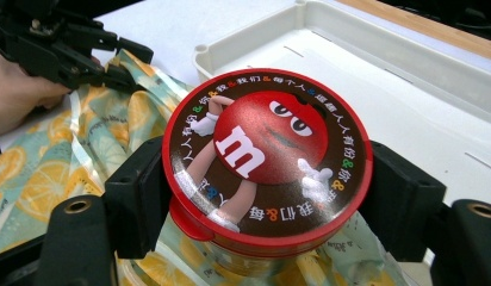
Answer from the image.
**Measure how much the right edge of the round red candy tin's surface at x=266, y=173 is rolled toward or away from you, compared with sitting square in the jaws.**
1 degree toward

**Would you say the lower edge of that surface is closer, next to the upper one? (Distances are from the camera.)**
Yes

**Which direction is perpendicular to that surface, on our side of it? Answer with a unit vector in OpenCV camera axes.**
[0.02, -0.52, -0.85]

